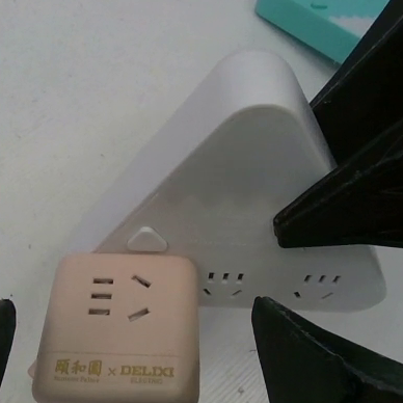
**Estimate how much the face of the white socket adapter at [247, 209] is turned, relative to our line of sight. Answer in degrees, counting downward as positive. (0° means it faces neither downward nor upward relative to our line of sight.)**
47

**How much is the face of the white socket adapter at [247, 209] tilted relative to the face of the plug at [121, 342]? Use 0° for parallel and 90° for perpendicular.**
85°.

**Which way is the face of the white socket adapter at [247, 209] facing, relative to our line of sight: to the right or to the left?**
Right.

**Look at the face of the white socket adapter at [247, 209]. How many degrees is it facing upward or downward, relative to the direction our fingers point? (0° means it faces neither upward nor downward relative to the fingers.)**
2° down.

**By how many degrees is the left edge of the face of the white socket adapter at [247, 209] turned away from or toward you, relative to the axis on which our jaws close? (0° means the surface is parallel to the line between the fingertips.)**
0°.

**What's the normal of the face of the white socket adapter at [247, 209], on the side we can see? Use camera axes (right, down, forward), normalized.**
(0.07, 0.70, -0.71)

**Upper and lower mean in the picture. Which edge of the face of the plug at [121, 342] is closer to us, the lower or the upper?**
Lower.

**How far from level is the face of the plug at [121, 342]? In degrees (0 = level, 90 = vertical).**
16°.

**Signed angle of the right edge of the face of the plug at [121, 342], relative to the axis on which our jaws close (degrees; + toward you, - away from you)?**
2

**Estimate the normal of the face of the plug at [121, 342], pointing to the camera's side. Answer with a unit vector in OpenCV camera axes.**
(0.07, -0.64, -0.77)

